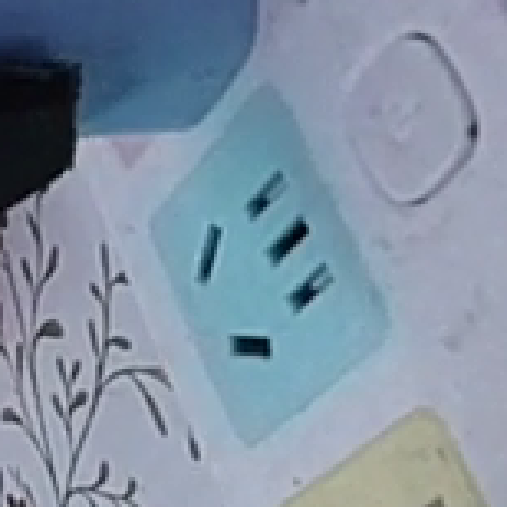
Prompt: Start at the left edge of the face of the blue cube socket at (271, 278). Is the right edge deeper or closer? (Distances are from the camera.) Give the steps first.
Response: Normal (right, down, forward): [-0.78, 0.12, -0.62]
Result: Closer

